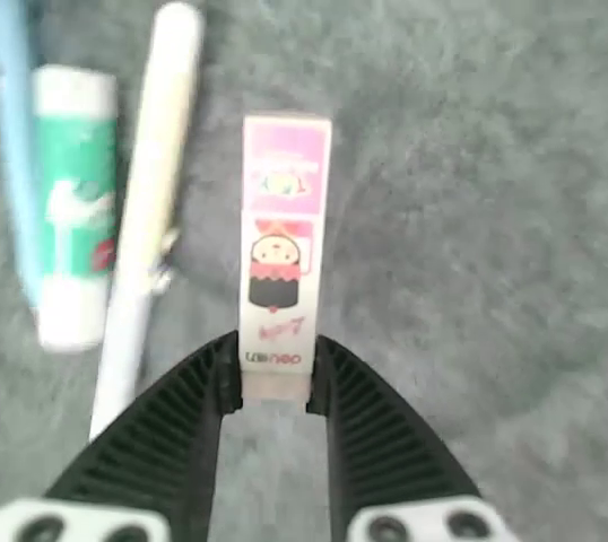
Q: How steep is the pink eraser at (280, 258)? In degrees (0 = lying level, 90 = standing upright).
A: 3°
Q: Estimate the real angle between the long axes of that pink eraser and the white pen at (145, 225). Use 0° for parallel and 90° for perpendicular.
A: 11°
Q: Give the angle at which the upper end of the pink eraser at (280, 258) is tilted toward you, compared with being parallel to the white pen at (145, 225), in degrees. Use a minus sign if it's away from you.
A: 1
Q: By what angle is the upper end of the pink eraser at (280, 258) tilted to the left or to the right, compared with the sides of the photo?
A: 3° right
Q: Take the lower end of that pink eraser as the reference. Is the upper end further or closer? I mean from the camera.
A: closer
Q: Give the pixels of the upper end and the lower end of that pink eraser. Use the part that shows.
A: (286, 115) and (273, 400)
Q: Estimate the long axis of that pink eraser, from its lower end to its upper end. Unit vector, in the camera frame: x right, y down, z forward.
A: x=0.06, y=-0.95, z=-0.31
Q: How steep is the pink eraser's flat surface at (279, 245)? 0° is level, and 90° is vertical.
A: 4°
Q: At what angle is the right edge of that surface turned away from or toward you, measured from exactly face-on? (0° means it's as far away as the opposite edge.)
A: 4° toward
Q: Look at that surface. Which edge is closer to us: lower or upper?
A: upper
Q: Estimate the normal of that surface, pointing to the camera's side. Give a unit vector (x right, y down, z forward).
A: x=-0.02, y=0.30, z=-0.95
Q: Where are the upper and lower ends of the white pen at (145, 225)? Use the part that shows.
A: (183, 2) and (107, 441)
